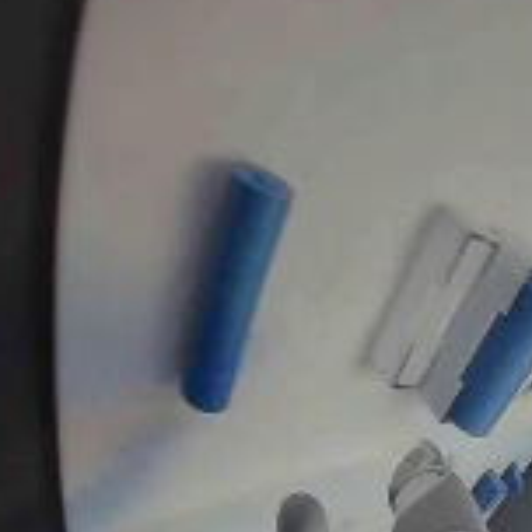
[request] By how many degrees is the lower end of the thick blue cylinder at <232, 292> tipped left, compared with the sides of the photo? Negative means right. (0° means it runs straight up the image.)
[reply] 15
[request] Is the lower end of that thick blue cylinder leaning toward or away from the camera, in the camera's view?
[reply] away from the camera
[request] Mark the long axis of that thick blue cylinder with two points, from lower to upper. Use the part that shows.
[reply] <203, 410> and <268, 173>
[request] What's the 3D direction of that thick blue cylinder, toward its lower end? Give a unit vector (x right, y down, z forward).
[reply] [-0.33, 0.87, 0.37]
